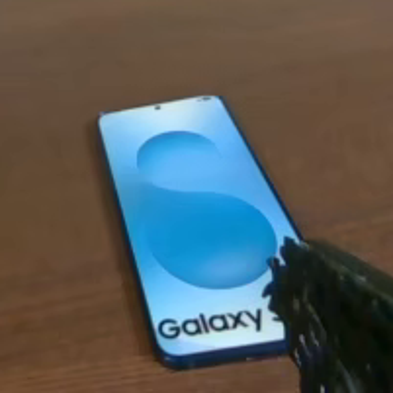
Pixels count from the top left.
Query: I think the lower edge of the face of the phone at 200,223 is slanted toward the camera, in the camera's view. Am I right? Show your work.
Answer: Normal (right, down, forward): (-0.01, -0.68, -0.74)
Result: yes
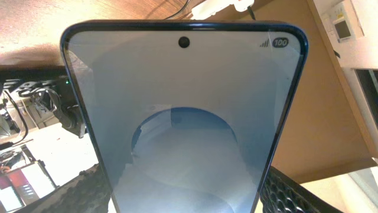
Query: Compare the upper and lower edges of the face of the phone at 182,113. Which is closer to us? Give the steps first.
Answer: Normal (right, down, forward): (0.01, 0.46, -0.89)
Result: the upper edge
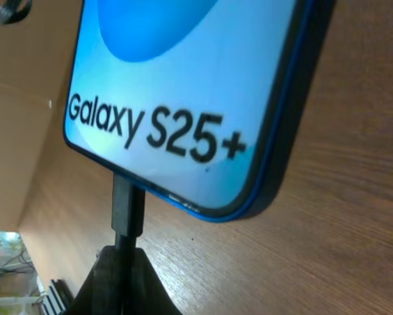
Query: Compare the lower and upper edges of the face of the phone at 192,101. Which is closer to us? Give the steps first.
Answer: Normal (right, down, forward): (-0.60, -0.10, -0.80)
Result: the lower edge
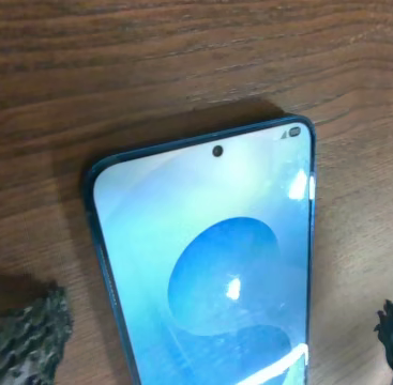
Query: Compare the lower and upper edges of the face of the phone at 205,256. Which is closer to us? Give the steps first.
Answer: Normal (right, down, forward): (0.43, 0.30, -0.85)
Result: the upper edge
